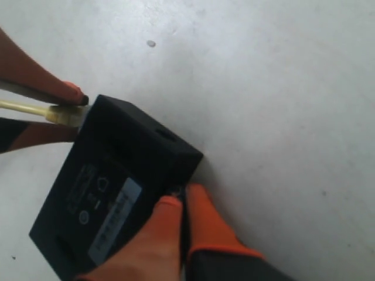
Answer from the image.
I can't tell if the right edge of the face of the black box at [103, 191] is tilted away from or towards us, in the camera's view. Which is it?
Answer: Towards.
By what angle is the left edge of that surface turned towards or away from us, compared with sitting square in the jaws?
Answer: 29° away.
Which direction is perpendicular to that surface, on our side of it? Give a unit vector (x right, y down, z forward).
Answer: [-0.46, -0.07, -0.89]
